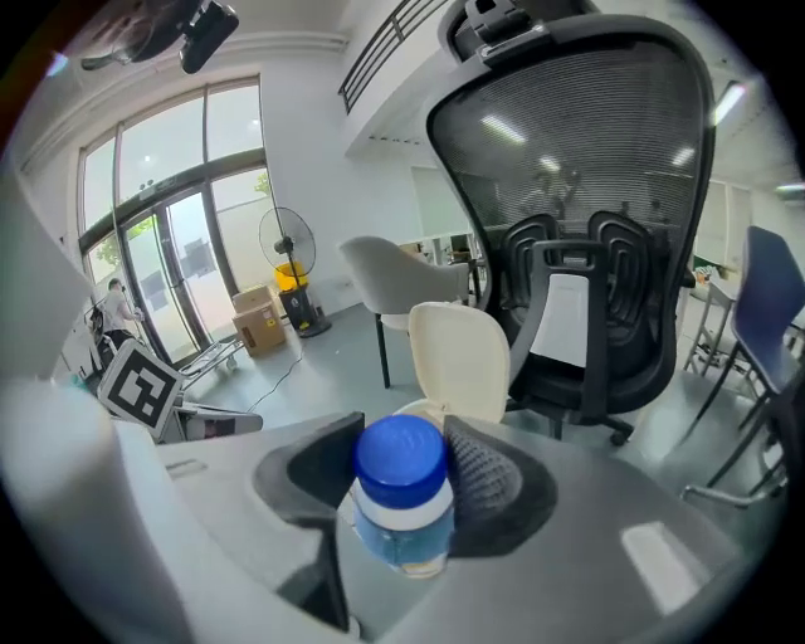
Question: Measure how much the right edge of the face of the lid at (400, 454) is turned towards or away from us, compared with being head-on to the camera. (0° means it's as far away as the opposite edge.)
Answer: 7 degrees towards

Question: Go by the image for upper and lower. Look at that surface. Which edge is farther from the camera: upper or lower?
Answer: Upper

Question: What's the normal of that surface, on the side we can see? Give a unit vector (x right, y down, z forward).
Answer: x=-0.10, y=-0.79, z=-0.61

